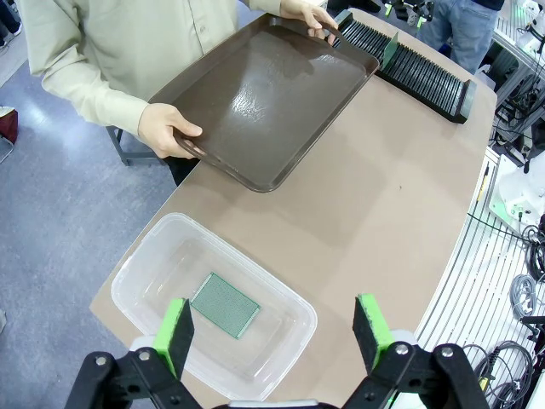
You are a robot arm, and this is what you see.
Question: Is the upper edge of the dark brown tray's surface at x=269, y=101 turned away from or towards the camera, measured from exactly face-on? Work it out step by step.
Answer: Normal (right, down, forward): [-0.01, -0.36, -0.93]
Result: away

